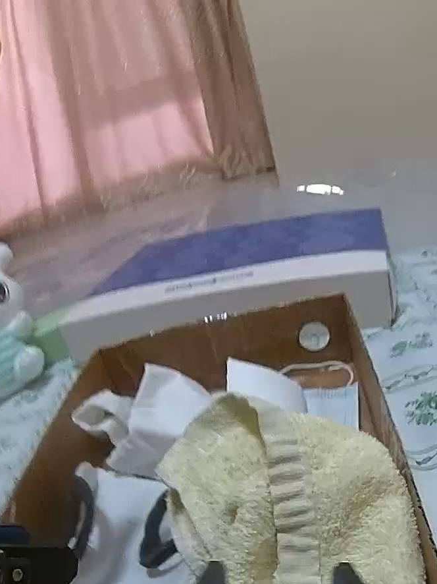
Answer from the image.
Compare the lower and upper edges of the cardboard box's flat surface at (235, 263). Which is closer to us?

lower

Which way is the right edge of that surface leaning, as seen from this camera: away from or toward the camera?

toward

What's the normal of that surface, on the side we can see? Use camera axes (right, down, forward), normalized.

[-0.26, -0.91, -0.33]

